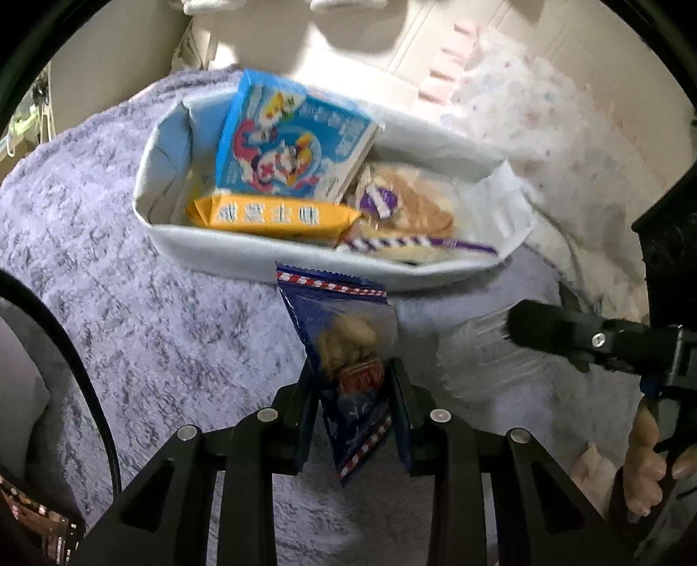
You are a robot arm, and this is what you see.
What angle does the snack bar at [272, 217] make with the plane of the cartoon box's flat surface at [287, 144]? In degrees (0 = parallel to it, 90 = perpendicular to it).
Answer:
19 degrees
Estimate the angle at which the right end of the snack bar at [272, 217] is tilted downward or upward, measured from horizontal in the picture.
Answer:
7 degrees down
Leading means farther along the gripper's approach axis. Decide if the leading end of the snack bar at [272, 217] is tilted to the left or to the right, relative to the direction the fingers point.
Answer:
right
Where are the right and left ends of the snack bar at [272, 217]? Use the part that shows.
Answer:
[359, 230] and [186, 208]
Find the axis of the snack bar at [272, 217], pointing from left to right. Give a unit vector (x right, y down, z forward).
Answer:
(0.94, 0.10, 0.33)
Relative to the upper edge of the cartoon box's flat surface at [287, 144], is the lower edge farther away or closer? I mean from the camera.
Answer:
farther away
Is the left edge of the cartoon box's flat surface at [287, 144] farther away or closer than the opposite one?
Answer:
closer
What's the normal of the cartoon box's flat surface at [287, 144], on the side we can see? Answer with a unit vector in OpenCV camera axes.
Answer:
(0.43, 0.76, -0.49)
